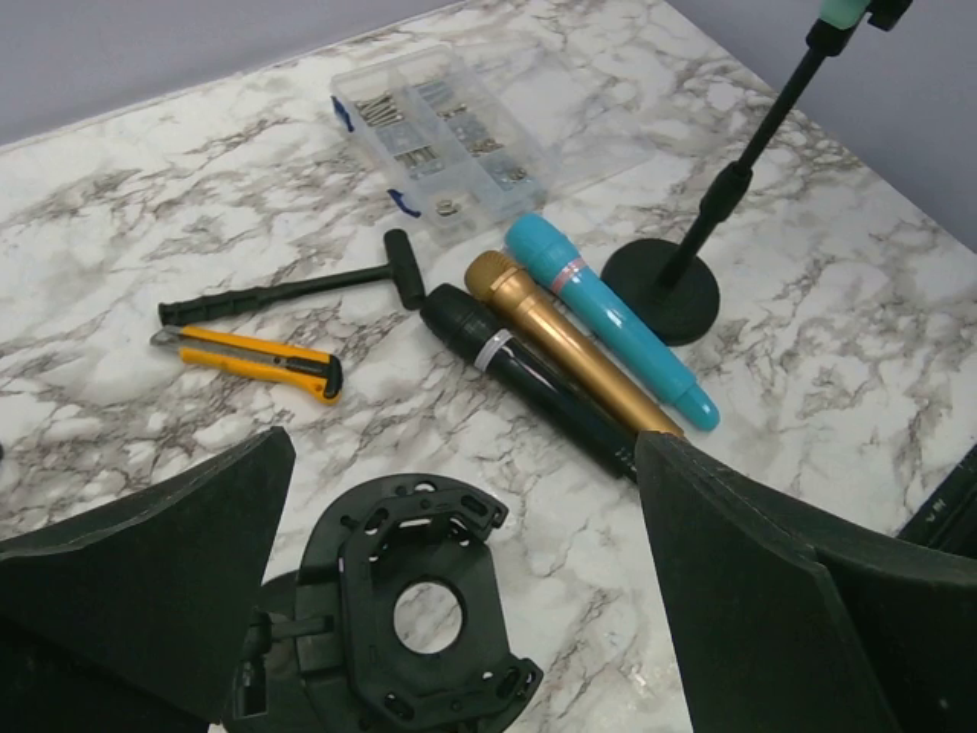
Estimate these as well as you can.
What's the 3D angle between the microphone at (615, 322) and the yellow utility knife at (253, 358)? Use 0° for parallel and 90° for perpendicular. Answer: 36°
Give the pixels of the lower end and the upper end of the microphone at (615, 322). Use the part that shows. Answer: (717, 425) and (515, 223)
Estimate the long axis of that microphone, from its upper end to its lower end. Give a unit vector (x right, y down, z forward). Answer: (0.67, 0.72, -0.19)
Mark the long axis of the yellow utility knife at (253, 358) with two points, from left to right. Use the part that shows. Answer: (152, 336) and (343, 378)
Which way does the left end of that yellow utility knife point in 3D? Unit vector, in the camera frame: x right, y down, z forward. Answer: (-0.98, -0.21, -0.01)
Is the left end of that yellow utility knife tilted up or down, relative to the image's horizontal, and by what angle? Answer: 12° up
